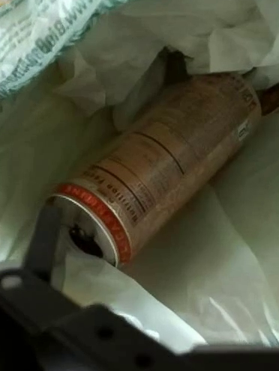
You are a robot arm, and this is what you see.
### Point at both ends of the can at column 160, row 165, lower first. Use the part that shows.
column 78, row 248 and column 244, row 80

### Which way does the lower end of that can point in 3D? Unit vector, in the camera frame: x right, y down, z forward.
(-0.58, 0.58, -0.57)

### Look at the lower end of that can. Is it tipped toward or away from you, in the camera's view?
Toward

